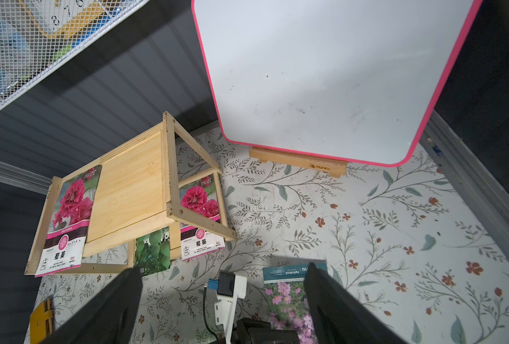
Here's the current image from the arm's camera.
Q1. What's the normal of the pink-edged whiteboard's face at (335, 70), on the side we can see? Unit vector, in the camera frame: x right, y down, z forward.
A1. x=-0.41, y=0.62, z=-0.66

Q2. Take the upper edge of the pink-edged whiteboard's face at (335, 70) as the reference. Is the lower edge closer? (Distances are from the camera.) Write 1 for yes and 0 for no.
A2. 0

